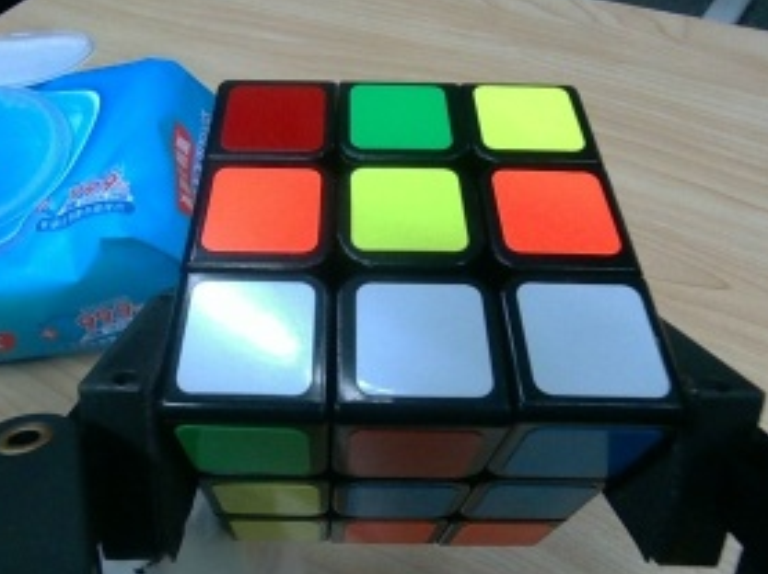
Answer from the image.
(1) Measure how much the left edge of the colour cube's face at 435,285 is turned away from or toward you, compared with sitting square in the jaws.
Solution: 0 degrees.
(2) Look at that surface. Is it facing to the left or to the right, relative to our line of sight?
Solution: Right.
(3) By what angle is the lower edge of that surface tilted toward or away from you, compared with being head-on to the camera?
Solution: Toward by 32 degrees.
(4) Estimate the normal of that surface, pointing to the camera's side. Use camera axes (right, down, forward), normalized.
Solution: x=0.08, y=-0.52, z=-0.85
